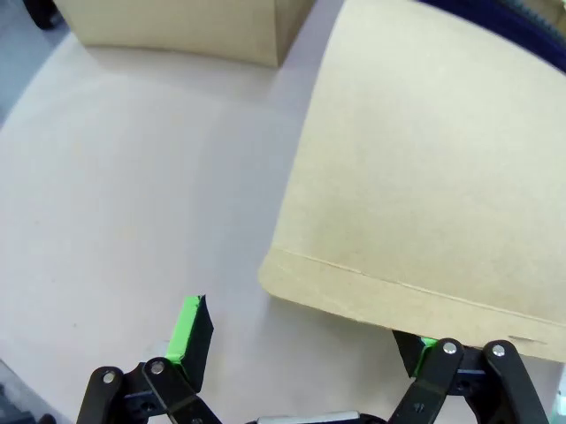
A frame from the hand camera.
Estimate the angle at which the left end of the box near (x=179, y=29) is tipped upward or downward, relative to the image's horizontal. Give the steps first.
Ends: left (x=53, y=31); right (x=305, y=45)
Result: 3 deg up

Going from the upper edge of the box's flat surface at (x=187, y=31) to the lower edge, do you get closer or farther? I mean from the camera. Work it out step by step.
Normal (right, down, forward): [-0.32, 0.91, -0.27]
Result: farther

